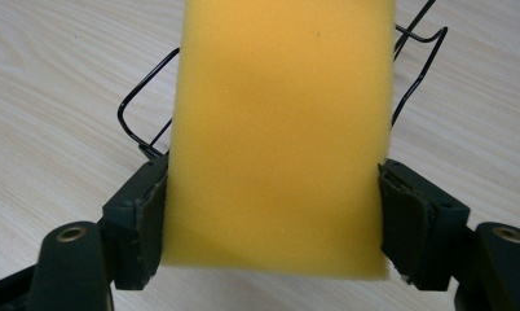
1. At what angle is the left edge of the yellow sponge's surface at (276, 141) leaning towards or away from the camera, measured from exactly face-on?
7 degrees towards.
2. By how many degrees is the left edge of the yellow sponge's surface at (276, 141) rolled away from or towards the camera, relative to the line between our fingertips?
0 degrees.
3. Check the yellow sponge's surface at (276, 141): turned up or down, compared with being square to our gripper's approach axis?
Up.
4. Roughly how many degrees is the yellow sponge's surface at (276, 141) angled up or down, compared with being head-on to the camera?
6 degrees up.
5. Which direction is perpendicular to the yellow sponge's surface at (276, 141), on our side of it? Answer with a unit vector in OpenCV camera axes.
[0.06, -0.06, -1.00]
